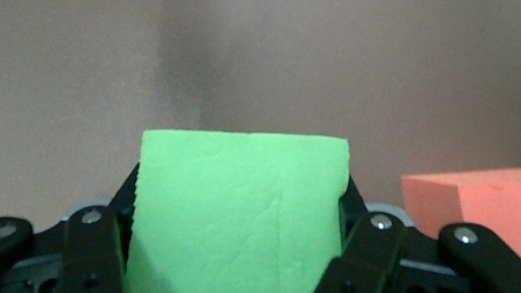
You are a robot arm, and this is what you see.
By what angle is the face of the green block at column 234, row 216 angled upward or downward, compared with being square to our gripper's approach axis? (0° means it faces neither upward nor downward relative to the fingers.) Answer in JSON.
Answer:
{"direction": "up", "degrees": 30}
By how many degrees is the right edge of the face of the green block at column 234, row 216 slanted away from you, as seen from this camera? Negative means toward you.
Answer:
0
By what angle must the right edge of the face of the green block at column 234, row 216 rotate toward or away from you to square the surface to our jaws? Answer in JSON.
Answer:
{"turn": "toward", "degrees": 5}
